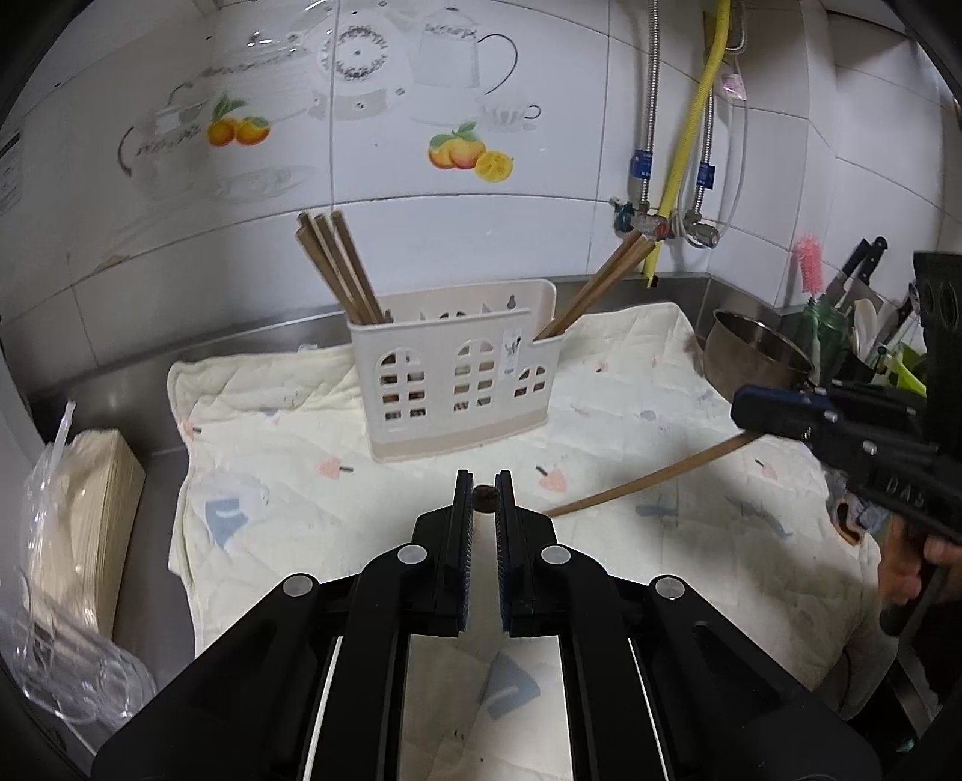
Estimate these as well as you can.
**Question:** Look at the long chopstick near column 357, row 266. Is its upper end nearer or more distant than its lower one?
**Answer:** Nearer.

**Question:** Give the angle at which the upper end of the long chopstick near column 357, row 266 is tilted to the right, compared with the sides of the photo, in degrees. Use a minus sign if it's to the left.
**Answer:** -23

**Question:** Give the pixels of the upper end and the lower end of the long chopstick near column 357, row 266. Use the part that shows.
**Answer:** column 334, row 210 and column 382, row 323

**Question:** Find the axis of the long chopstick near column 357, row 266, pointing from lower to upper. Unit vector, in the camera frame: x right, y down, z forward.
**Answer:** [-0.09, -0.50, -0.86]

